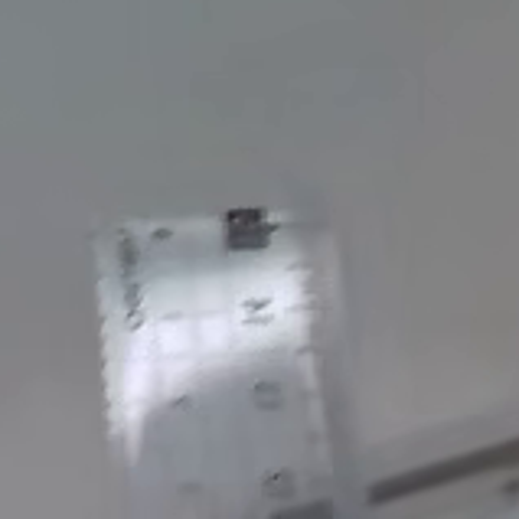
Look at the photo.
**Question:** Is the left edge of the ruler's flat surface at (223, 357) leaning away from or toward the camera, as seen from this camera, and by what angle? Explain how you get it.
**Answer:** Normal (right, down, forward): [0.15, -0.27, -0.95]
Result: Toward the camera by 8 degrees

